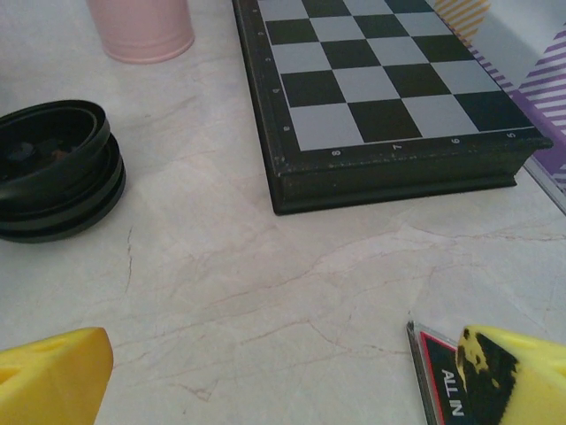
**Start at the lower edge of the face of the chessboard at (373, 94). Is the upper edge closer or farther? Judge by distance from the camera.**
farther

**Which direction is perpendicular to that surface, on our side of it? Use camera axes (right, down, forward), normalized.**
(0.04, -0.57, -0.82)

